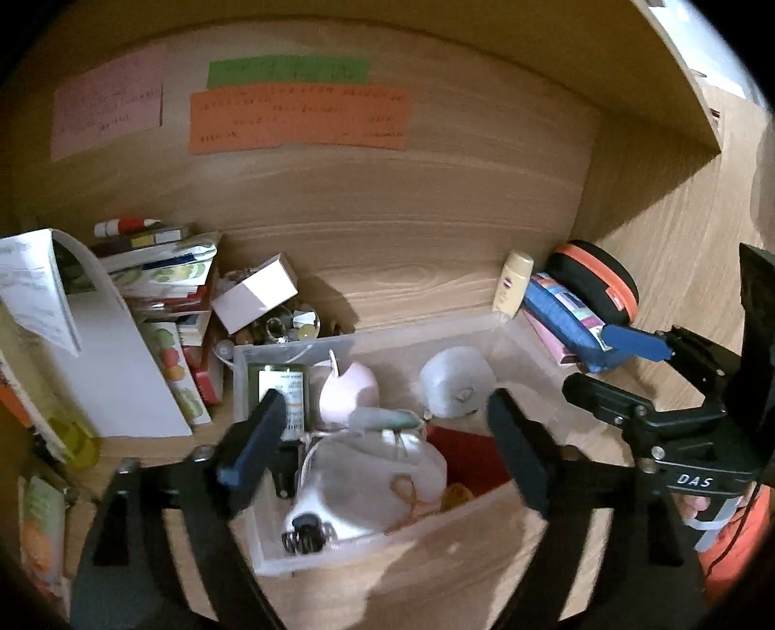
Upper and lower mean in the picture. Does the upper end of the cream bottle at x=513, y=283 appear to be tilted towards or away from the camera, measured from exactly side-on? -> Towards.
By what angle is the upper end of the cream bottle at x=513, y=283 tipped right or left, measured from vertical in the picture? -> 18° right.
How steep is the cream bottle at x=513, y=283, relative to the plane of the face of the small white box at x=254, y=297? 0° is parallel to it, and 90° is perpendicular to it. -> 15°.
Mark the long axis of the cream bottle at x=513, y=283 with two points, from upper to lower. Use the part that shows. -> x=522, y=252 and x=502, y=314
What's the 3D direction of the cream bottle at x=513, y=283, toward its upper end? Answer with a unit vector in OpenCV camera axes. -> [0.09, -0.82, -0.57]
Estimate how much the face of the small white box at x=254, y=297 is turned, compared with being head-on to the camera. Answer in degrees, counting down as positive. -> 17
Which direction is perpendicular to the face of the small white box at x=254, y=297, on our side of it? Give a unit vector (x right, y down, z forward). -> [0.31, 0.34, -0.89]
